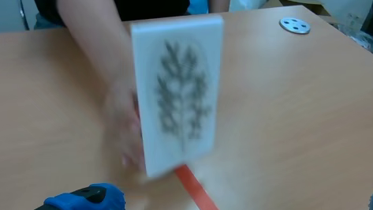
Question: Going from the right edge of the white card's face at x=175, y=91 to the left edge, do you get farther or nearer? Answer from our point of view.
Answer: Nearer.

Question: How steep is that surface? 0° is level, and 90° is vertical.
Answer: 76°.

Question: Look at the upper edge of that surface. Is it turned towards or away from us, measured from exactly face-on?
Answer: Towards.

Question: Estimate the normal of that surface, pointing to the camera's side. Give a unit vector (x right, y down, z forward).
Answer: [0.57, 0.37, -0.73]

